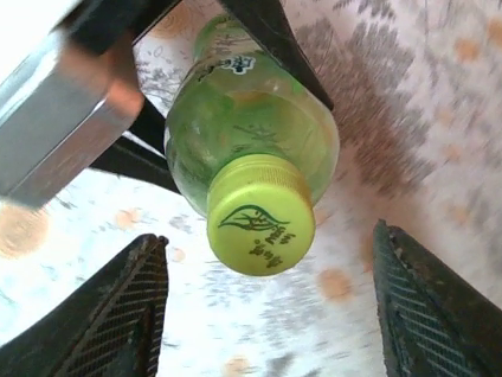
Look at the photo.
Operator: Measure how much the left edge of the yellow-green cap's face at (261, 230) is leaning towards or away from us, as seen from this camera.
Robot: 6 degrees towards
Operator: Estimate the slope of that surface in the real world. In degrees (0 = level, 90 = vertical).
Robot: 37 degrees
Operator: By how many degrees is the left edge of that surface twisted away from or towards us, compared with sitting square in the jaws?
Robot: 5 degrees towards
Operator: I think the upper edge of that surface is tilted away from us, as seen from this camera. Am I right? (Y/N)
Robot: N
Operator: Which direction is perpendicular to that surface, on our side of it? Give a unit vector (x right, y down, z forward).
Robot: (0.07, 0.46, -0.88)
